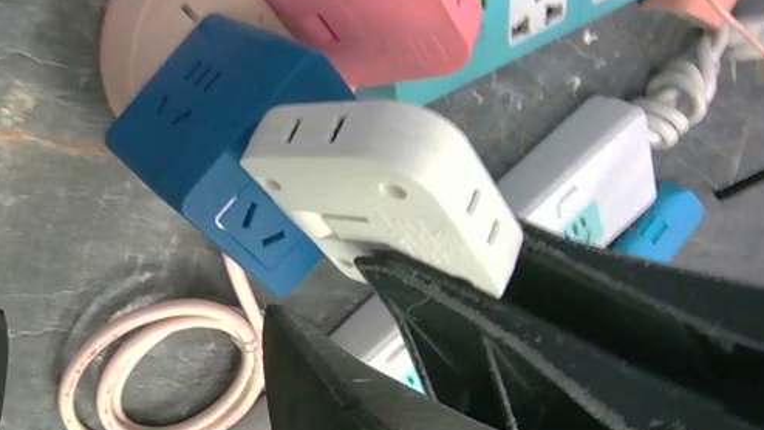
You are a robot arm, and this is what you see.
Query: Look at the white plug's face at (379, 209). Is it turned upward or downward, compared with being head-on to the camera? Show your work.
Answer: Normal (right, down, forward): x=-0.37, y=0.82, z=-0.45
Result: down
